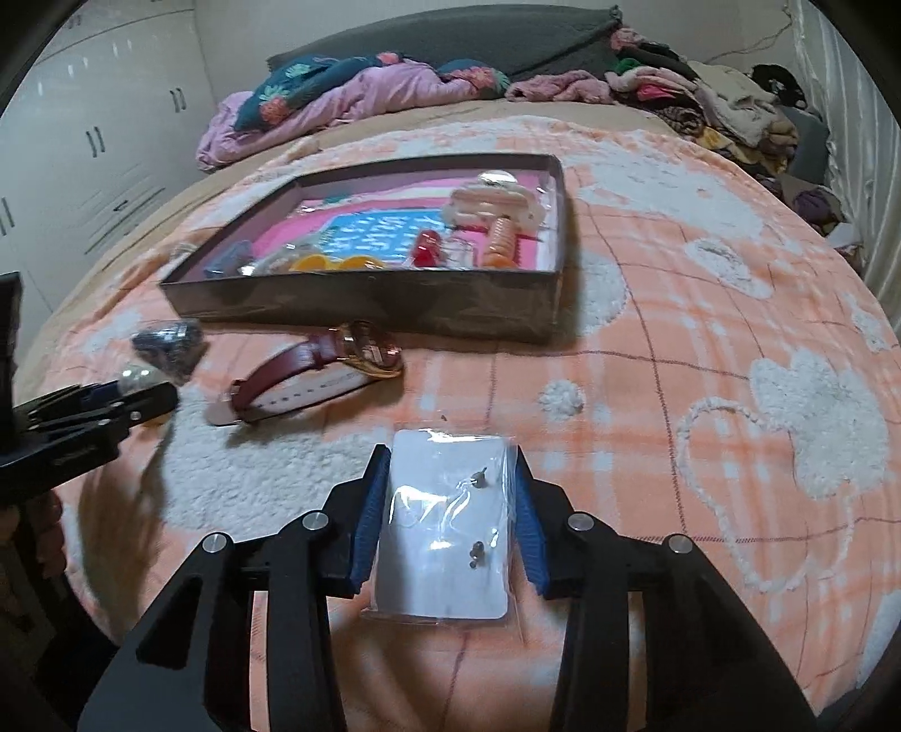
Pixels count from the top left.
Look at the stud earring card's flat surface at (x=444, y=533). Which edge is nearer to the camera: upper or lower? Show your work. Normal (right, down, forward): x=-0.08, y=-0.59, z=-0.81
Result: Lower.
